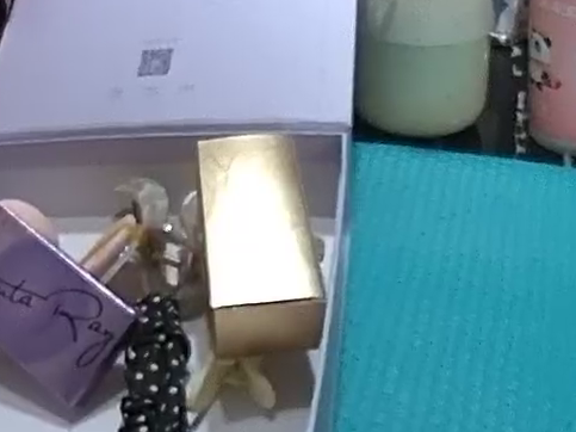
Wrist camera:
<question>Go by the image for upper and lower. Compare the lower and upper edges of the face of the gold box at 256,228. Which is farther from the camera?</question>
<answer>Upper</answer>
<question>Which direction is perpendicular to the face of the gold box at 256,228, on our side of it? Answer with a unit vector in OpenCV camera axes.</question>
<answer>(0.00, -0.70, -0.72)</answer>
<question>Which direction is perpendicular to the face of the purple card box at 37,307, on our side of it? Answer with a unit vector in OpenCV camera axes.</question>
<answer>(-0.10, -0.24, -0.97)</answer>
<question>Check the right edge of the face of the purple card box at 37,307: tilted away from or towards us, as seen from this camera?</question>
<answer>Towards</answer>
